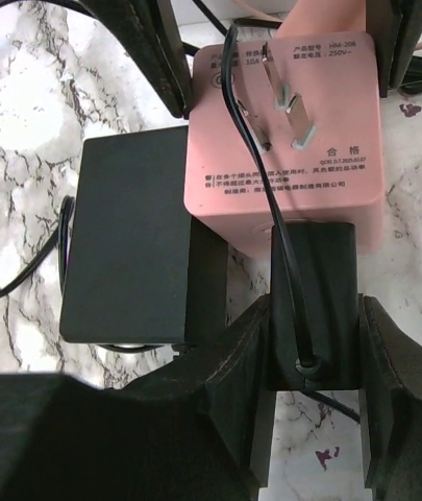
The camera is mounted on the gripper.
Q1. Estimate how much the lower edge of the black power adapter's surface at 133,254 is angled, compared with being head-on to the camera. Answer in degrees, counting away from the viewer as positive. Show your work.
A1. Normal (right, down, forward): [-0.41, -0.22, -0.88]
Result: -15

